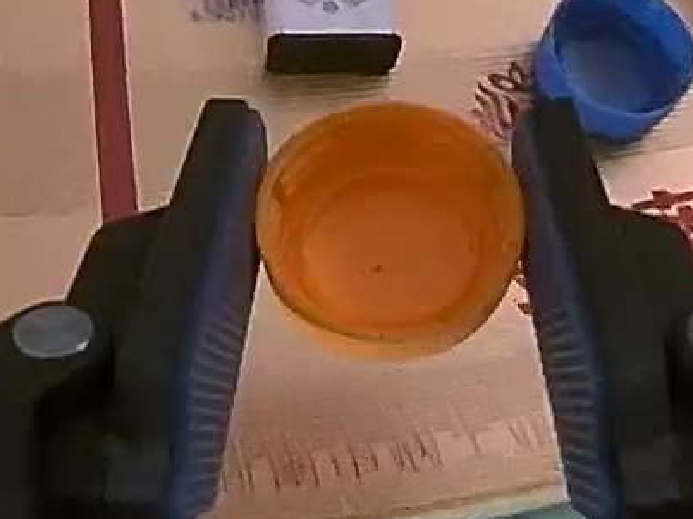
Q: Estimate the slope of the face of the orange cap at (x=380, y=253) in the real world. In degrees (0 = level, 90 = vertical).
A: 20 deg
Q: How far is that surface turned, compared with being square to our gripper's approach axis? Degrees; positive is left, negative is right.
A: 2
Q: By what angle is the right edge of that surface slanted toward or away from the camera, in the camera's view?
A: Toward by 1 deg
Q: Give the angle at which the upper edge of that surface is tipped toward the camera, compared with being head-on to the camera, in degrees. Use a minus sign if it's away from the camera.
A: -7
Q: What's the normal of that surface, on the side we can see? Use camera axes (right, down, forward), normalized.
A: (-0.05, -0.12, -0.99)
